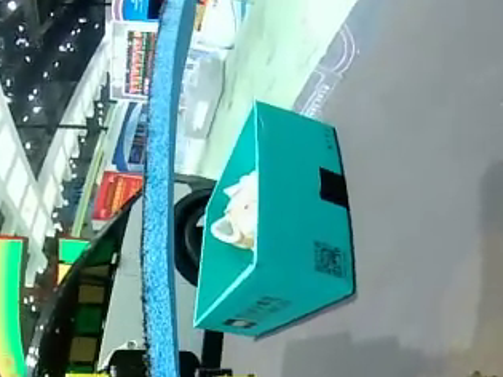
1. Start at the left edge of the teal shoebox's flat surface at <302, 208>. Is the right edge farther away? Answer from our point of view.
Yes
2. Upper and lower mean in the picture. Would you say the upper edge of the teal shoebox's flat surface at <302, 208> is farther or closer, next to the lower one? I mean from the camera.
Farther
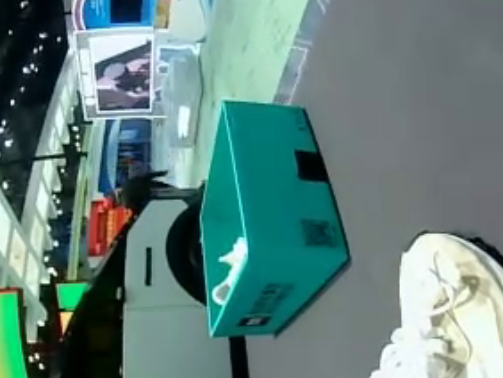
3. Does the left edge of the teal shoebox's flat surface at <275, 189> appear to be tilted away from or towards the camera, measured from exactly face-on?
Towards the camera
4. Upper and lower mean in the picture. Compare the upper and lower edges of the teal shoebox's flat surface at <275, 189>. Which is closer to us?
The lower edge
